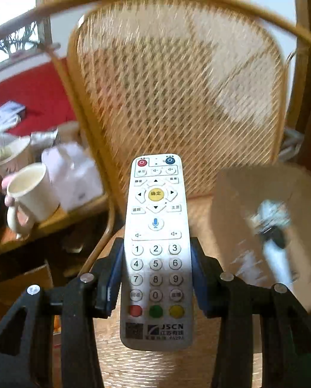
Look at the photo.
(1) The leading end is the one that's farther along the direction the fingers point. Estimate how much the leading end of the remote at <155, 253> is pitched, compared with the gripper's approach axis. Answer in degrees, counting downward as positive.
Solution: -41
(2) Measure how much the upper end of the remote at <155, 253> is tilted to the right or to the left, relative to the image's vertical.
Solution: 1 degree right
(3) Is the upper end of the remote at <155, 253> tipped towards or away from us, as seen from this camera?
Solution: away
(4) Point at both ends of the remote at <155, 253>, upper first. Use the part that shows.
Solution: <156, 153> and <154, 351>
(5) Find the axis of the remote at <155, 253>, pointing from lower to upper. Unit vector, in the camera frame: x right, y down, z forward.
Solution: [0.01, -0.83, 0.56]
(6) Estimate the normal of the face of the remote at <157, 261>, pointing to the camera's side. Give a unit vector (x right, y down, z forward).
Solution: [-0.09, -0.56, -0.83]
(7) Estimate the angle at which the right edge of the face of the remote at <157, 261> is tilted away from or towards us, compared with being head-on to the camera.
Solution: 5 degrees towards
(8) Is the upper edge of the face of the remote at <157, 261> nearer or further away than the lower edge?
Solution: further away
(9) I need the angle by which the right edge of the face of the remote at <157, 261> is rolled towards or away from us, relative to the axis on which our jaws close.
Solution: 6 degrees towards
